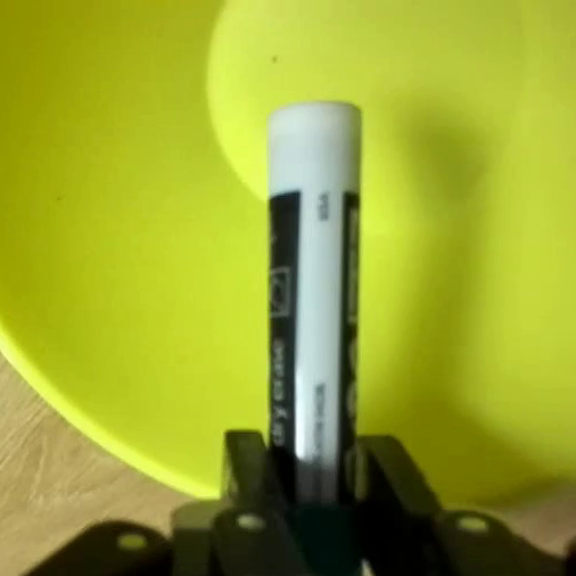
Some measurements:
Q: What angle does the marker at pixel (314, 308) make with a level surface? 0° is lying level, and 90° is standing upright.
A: 28°
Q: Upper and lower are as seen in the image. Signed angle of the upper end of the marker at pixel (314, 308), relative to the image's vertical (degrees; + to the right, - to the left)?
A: 1
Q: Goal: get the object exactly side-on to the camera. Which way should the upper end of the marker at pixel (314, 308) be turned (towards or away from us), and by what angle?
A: turn it towards us by 2°
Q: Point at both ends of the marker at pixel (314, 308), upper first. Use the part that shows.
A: (317, 101) and (312, 502)
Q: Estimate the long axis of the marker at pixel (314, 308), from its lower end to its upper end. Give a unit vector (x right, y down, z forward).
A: (0.00, -1.00, 0.06)
